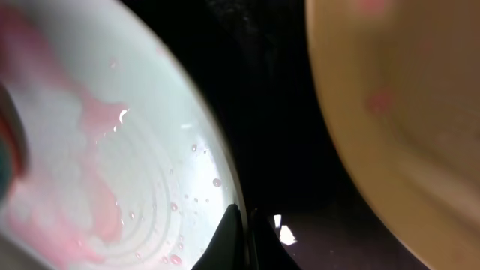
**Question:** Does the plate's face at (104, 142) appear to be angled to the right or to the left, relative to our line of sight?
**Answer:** Left

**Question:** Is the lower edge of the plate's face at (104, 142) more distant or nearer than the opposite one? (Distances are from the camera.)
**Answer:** More distant

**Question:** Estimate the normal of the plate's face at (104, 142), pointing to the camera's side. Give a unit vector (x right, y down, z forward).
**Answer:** x=-0.29, y=0.29, z=-0.91

